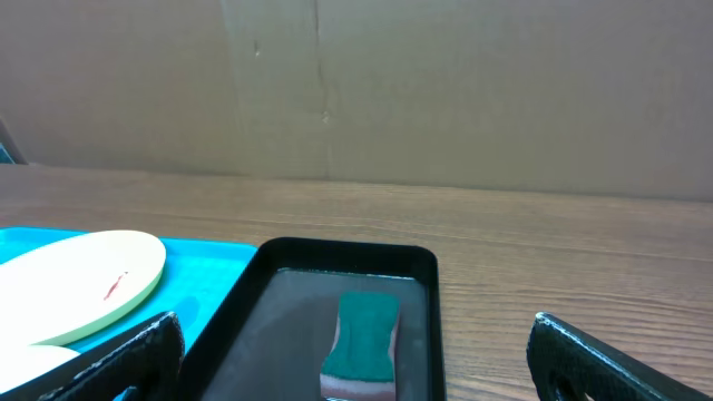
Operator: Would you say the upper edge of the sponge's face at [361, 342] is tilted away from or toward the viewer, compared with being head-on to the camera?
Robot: away
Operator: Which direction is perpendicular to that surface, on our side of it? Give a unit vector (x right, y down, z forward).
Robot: x=-0.01, y=-0.90, z=-0.44
